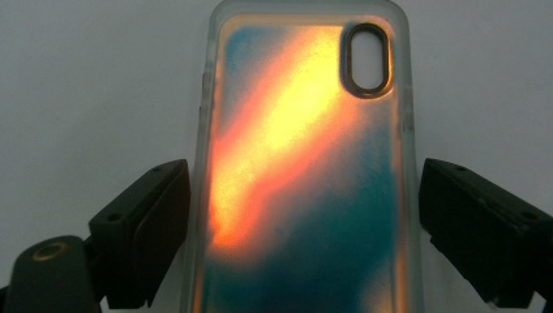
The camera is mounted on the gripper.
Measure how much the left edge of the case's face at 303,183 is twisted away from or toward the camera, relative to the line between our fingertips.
2° away from the camera
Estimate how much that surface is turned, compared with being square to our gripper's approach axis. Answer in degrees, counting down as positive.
-27
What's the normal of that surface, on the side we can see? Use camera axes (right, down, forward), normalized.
[-0.03, -0.17, -0.99]
